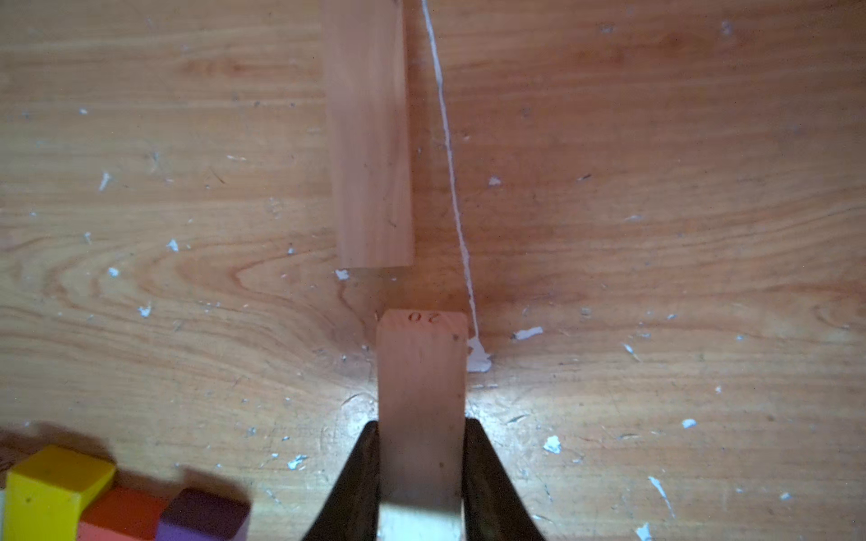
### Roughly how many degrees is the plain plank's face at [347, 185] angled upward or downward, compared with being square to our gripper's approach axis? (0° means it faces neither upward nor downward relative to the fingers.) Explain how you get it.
Normal (right, down, forward): (-0.03, 0.13, -0.99)
Fingers: (-0.02, -0.46, 0.89)
Result: upward by 20°

